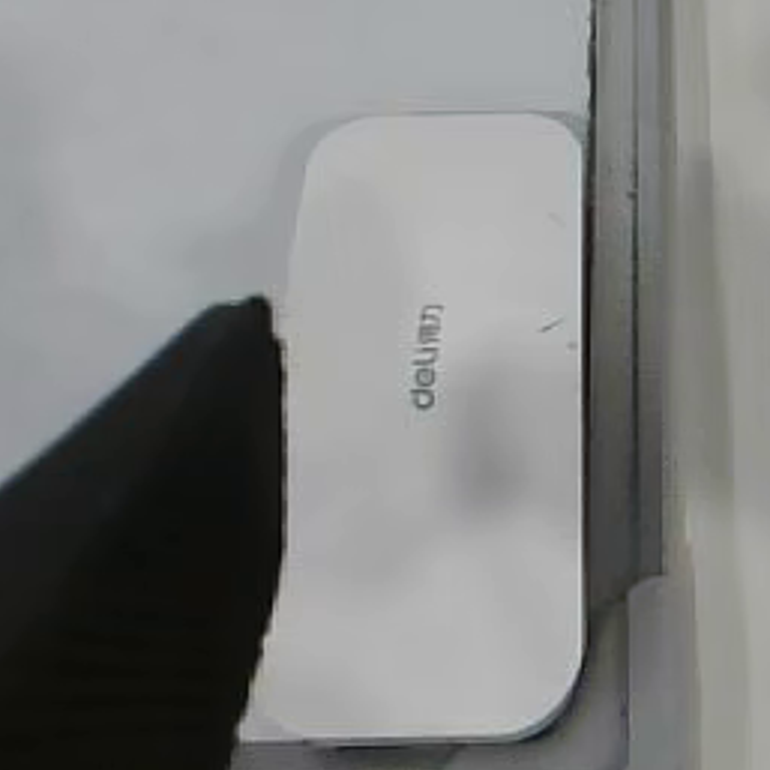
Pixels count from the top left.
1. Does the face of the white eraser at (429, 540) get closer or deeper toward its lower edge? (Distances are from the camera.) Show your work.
Normal (right, down, forward): (-0.16, -0.38, -0.91)
Result: closer
